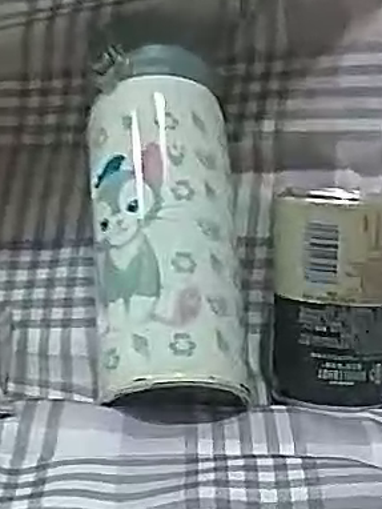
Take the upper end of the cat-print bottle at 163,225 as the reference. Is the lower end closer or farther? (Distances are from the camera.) Closer.
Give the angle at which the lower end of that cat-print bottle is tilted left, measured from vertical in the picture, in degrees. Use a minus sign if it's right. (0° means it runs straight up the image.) -3
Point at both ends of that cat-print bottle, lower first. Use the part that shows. 170,409 and 154,43
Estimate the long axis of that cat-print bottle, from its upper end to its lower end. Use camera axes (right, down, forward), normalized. [0.04, 0.90, -0.43]
